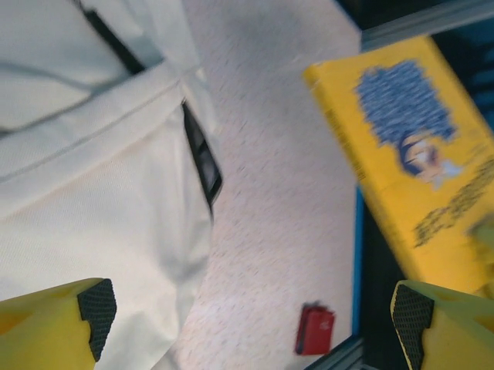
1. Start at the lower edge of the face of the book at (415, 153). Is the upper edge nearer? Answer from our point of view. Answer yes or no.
no
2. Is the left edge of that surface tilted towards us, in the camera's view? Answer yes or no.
yes
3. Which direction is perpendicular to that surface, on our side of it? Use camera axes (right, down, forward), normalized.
(0.26, -0.26, -0.93)
